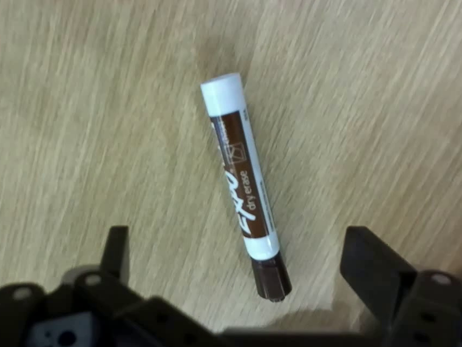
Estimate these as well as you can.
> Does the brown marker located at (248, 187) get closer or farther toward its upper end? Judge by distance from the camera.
closer
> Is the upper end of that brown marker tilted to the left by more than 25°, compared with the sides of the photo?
no
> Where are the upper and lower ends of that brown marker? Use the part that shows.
(220, 76) and (276, 301)
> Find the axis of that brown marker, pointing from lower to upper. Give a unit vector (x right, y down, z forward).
(-0.24, -0.92, -0.30)
